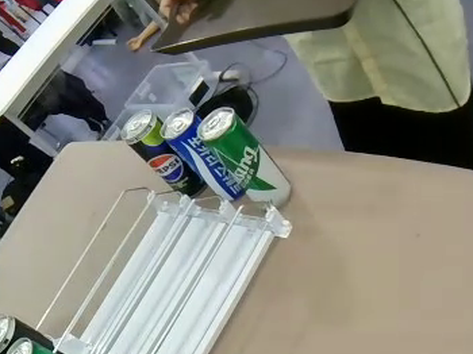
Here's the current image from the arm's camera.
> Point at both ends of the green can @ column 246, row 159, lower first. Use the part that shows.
column 281, row 205 and column 208, row 114
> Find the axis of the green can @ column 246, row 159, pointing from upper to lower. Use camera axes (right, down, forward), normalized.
[0.57, 0.70, 0.44]
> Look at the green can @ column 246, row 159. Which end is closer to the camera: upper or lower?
upper
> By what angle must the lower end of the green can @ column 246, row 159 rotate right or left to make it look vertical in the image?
turn it left by 39°
